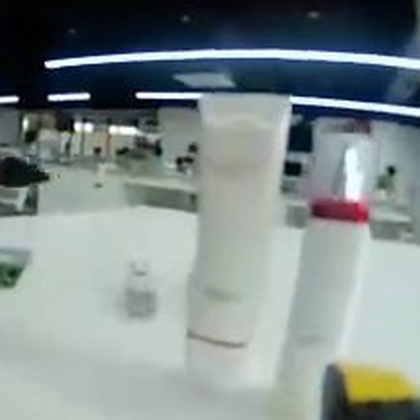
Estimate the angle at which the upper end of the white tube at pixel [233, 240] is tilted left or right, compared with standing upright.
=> 1° left
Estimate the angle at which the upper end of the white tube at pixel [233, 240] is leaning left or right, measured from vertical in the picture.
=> 6° right
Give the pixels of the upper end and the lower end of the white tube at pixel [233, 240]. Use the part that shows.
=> [242, 93] and [210, 386]
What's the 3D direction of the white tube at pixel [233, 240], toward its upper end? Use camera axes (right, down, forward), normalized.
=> x=0.09, y=-1.00, z=-0.04
